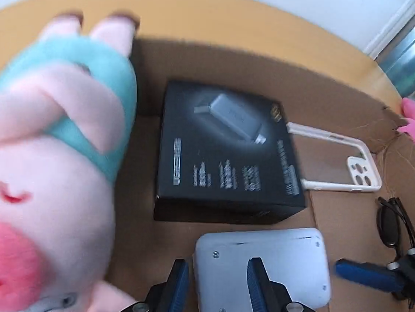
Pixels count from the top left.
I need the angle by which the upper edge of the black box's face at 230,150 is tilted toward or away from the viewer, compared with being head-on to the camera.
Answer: away by 34°
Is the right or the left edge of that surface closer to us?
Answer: left
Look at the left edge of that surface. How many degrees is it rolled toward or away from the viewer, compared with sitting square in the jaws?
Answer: toward by 17°
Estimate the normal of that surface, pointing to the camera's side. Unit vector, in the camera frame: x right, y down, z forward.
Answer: x=0.27, y=-0.50, z=-0.82
